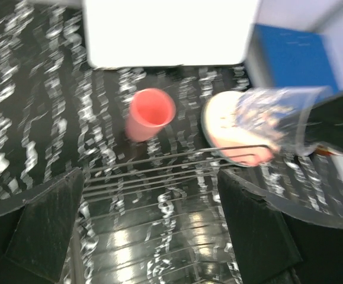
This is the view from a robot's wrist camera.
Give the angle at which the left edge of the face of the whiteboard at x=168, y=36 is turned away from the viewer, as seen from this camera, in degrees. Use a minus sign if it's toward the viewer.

-21

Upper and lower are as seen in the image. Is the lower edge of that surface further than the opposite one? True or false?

True

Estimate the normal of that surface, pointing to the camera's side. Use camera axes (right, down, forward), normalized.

(0.36, 0.52, -0.78)

